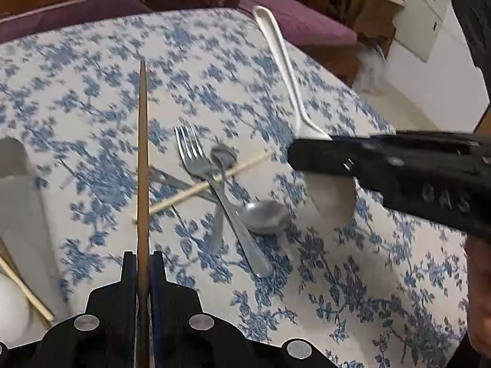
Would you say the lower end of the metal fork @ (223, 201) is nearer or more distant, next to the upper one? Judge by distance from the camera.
nearer
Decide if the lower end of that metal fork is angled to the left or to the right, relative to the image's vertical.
right
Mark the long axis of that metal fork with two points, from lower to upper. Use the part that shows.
(268, 277) and (175, 127)
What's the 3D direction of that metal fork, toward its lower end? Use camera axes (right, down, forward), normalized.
[0.51, 0.72, -0.46]
